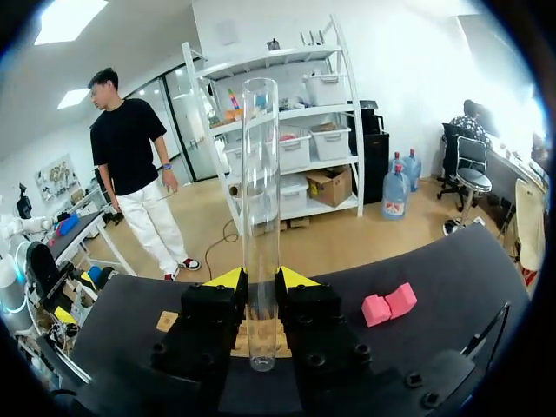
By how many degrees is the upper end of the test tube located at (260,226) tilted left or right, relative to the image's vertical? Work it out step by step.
Ends: upper (261,78); lower (263,371)
Result: 0°.
